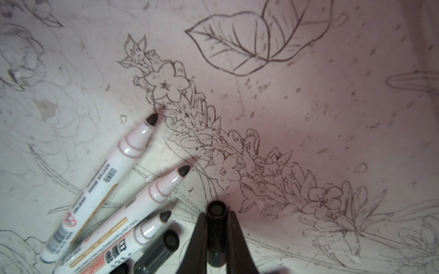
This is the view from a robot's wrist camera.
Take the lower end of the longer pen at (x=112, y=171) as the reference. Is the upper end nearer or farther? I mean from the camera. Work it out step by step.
Ends: upper (x=157, y=114); lower (x=43, y=261)
Axis, lower to upper (right, down, forward): x=0.68, y=-0.70, z=-0.20
Result: nearer
